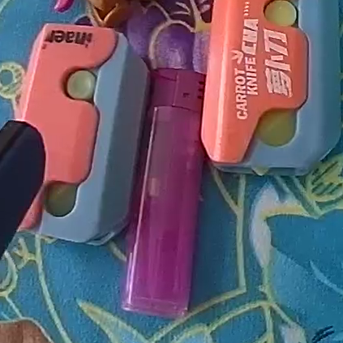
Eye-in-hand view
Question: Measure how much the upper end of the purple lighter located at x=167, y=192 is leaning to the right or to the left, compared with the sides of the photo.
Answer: To the right by 6°.

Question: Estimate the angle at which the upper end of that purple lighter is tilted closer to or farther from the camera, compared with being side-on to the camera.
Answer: Farther from the camera by 5°.

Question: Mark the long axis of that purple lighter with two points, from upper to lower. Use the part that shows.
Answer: x=182, y=69 and x=155, y=315

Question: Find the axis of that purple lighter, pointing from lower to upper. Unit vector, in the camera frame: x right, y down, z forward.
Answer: [0.12, -0.98, 0.13]

